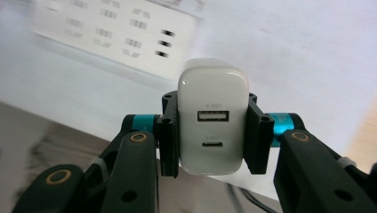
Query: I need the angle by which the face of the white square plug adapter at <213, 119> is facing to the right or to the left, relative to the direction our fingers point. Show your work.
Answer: Normal (right, down, forward): x=0.03, y=0.27, z=-0.96
Fingers: x=-0.01, y=-0.31, z=0.95
Result: 2° to the right
